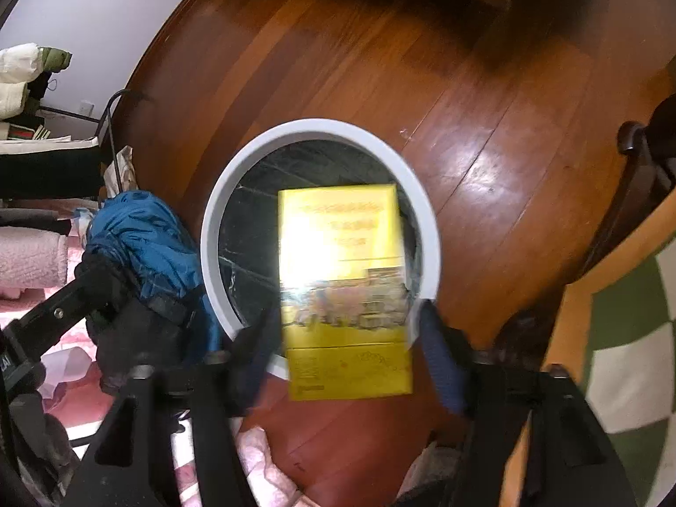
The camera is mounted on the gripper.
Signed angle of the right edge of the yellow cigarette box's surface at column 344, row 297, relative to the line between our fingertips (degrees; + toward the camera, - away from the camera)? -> 2
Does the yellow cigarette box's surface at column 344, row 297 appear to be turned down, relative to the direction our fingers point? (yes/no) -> No.
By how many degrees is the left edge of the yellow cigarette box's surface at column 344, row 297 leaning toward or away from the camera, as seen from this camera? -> 3 degrees away.
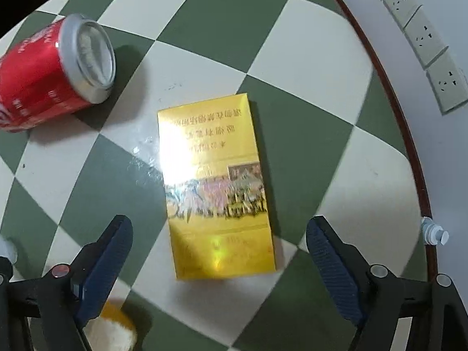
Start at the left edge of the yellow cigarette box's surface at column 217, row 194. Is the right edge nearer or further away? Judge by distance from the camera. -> Nearer.
